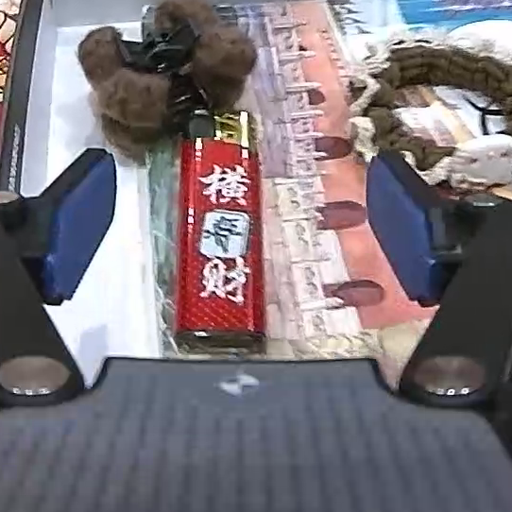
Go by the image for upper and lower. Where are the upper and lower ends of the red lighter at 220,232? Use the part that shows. 221,113 and 219,351
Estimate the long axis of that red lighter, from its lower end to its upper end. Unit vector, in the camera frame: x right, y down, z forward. [-0.03, -0.87, 0.50]
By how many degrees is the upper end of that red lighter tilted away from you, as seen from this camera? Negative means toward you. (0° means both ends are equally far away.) 33
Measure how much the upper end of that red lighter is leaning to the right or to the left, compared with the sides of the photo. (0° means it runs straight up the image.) 0°
